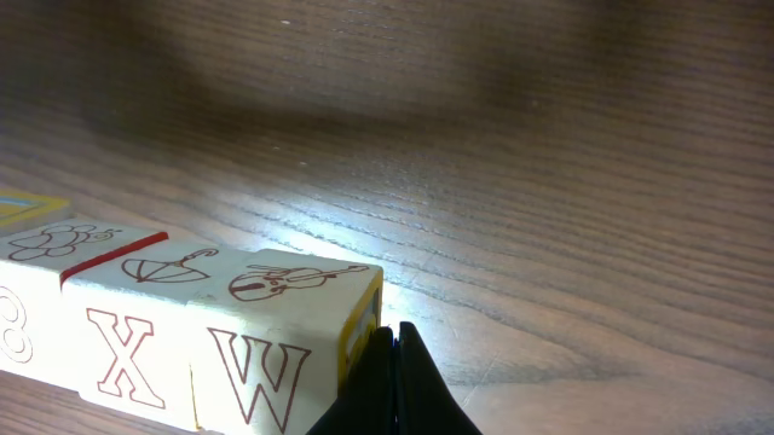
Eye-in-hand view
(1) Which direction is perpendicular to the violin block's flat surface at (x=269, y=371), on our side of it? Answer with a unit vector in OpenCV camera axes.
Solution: (-0.19, 0.26, -0.95)
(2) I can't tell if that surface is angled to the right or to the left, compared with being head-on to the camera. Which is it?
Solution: Left
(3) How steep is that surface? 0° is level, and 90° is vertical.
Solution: 7 degrees
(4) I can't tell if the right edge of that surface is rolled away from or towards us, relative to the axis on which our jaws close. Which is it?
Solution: Towards
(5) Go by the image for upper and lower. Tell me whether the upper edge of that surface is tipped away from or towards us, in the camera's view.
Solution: Towards
